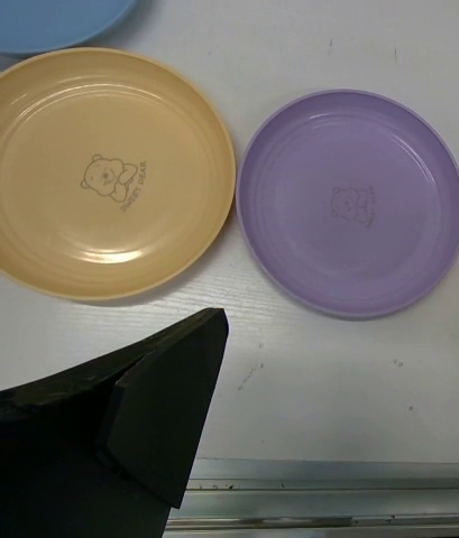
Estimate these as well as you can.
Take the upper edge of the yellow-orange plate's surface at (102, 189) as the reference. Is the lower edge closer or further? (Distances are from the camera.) closer
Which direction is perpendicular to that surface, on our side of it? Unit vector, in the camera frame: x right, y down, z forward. [-0.07, -0.14, -0.99]
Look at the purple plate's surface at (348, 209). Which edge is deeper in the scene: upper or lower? upper
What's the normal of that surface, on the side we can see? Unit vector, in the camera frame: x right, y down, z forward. [-0.06, -0.16, -0.99]
